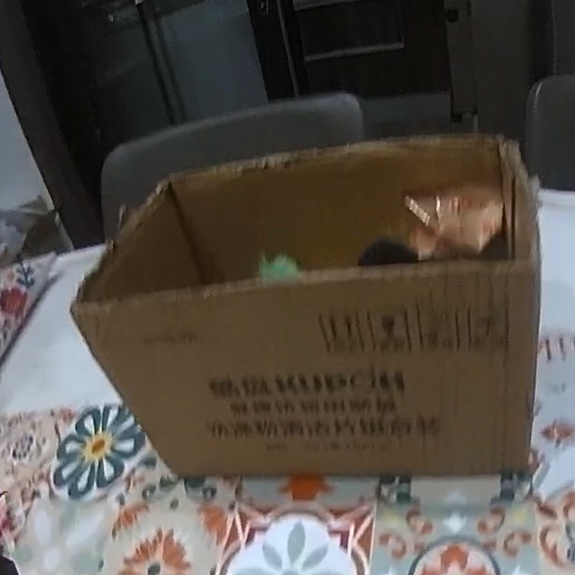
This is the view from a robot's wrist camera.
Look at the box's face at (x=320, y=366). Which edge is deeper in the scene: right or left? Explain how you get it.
Normal (right, down, forward): [-0.23, 0.60, -0.77]
Result: left
